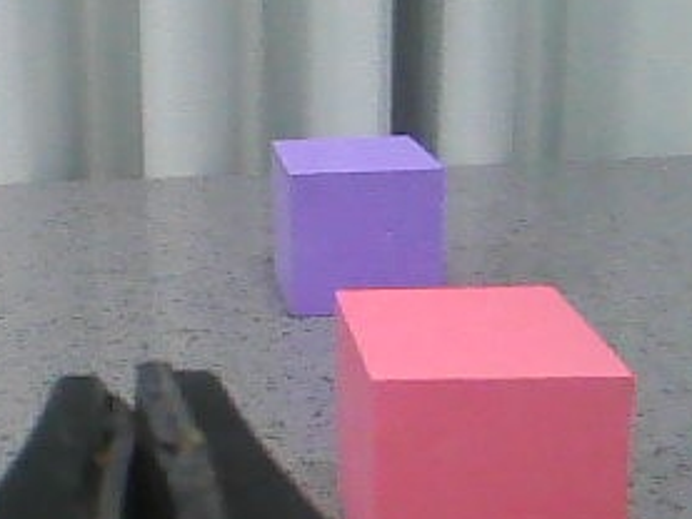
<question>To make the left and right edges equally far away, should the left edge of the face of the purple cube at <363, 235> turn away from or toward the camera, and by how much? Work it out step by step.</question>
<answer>Normal (right, down, forward): (0.18, 0.34, -0.92)
Result: Turn it away from the camera by 12°.</answer>
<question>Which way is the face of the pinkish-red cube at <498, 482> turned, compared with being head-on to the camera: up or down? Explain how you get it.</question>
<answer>Normal (right, down, forward): (0.12, 0.34, -0.93)
Result: Down.</answer>
